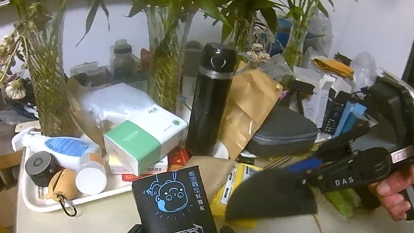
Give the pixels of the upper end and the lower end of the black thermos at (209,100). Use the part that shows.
(220,43) and (198,156)
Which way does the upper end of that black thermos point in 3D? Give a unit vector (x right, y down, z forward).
(0.17, -0.87, -0.47)
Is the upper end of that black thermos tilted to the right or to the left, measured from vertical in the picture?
To the right
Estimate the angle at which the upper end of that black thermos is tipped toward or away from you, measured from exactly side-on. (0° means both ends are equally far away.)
Toward me by 25 degrees
